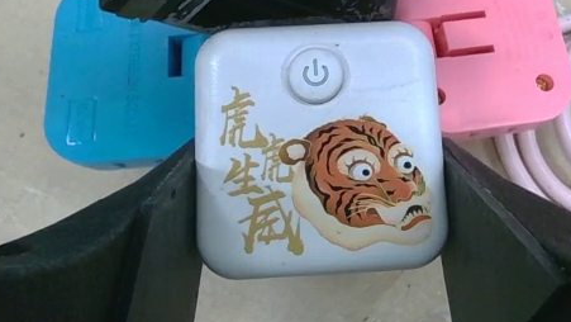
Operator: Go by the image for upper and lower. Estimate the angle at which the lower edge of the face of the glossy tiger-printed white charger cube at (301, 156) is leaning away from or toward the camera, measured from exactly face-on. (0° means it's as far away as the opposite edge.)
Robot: 0°
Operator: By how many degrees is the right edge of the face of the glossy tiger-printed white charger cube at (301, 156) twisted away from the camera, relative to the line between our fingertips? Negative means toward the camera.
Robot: 2
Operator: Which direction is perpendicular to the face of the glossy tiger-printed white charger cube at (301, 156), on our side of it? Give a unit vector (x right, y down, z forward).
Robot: (-0.04, 0.00, -1.00)
